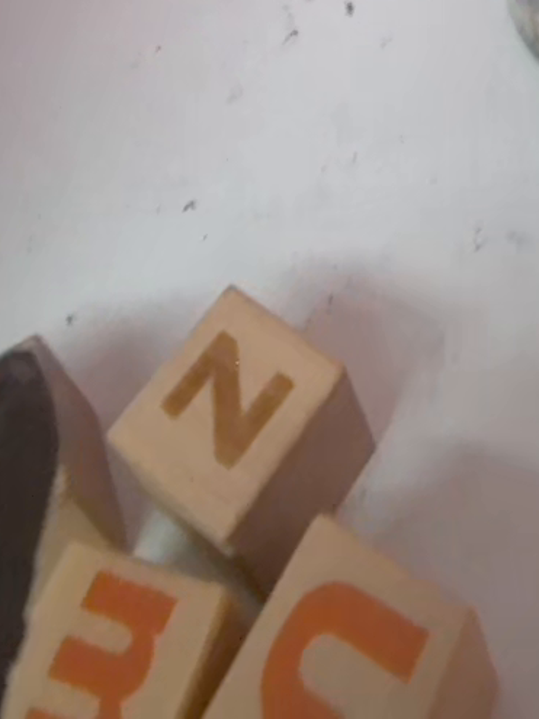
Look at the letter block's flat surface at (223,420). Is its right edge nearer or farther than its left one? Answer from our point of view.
nearer
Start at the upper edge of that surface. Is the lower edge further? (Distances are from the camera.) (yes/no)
no
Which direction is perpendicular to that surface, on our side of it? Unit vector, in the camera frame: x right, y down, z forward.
(-0.27, -0.49, -0.83)
